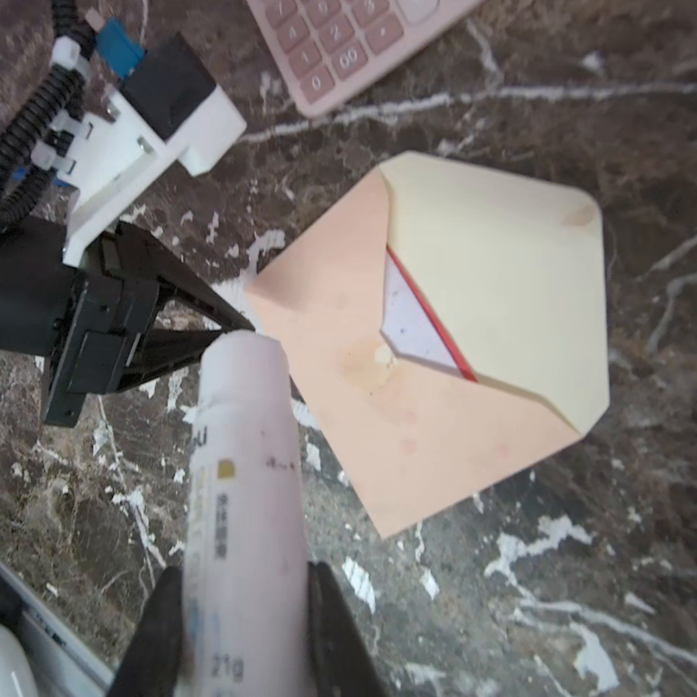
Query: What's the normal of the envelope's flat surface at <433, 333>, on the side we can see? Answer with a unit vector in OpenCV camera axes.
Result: (-0.27, 0.04, -0.96)
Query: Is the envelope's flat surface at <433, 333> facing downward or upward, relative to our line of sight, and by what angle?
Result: Downward by 1 degree.
